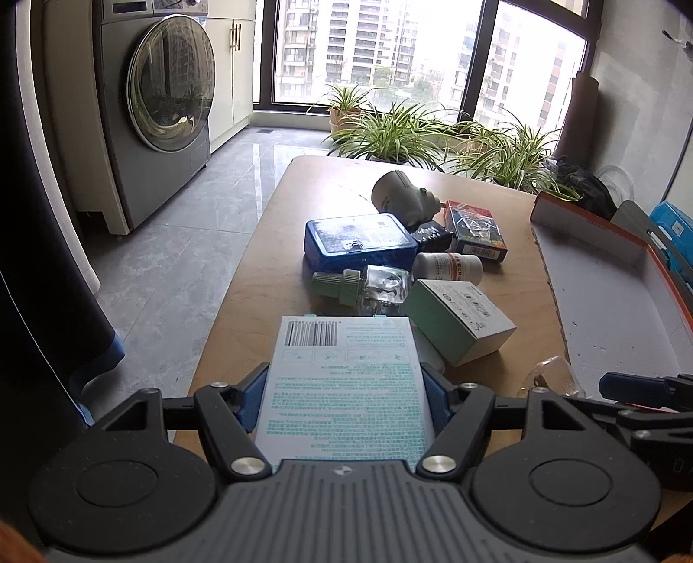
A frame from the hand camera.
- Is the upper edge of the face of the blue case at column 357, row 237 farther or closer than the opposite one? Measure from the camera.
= Farther
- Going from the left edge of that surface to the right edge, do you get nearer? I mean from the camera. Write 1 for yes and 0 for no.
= 0
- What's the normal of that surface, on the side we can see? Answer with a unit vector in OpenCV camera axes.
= [0.11, -0.73, -0.67]
